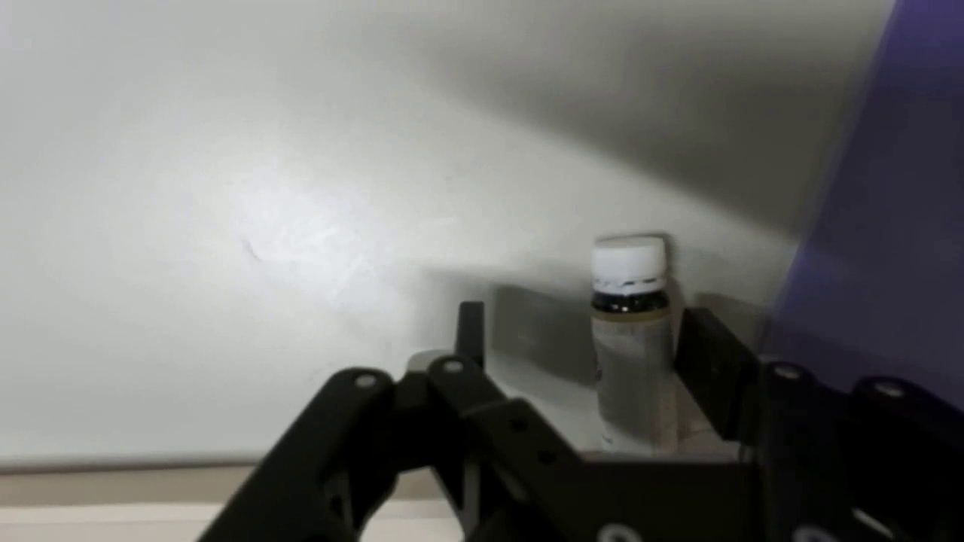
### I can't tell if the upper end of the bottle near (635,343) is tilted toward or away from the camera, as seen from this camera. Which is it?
Toward the camera.

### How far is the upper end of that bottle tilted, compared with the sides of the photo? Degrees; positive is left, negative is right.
5

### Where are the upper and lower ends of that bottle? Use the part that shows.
(625,236) and (645,455)

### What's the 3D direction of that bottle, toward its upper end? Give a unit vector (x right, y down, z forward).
x=-0.12, y=-0.99, z=-0.11

